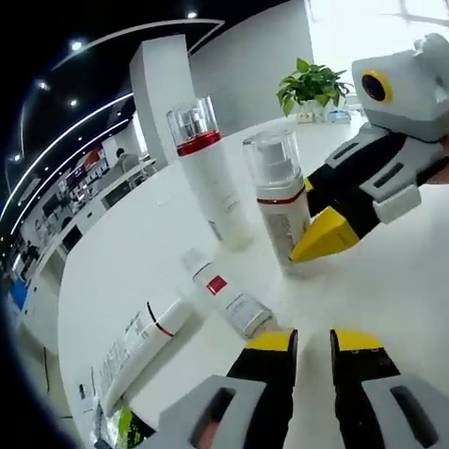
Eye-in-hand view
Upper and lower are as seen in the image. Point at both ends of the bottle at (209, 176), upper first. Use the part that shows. (186, 103) and (239, 248)
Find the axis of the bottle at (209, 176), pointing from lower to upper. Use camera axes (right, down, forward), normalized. [-0.39, -0.82, -0.42]
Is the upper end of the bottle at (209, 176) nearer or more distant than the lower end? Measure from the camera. nearer
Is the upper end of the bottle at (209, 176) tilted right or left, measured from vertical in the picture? left
